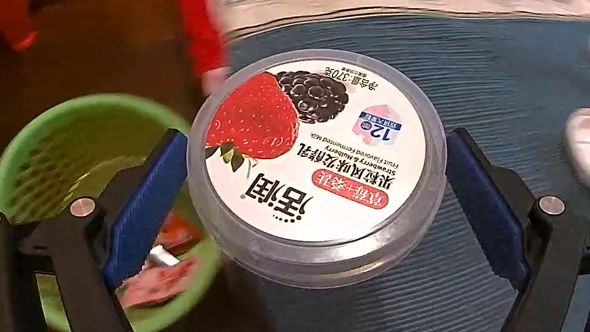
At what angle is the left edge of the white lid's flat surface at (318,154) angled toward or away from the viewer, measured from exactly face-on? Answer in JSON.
{"direction": "away", "degrees": 1}
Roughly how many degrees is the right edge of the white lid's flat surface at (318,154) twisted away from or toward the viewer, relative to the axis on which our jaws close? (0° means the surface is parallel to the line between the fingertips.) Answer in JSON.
{"direction": "toward", "degrees": 2}
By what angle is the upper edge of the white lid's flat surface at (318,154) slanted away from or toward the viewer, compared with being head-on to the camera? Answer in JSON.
{"direction": "away", "degrees": 29}
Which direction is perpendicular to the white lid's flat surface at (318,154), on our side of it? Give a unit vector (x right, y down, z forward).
(-0.07, -0.46, -0.89)
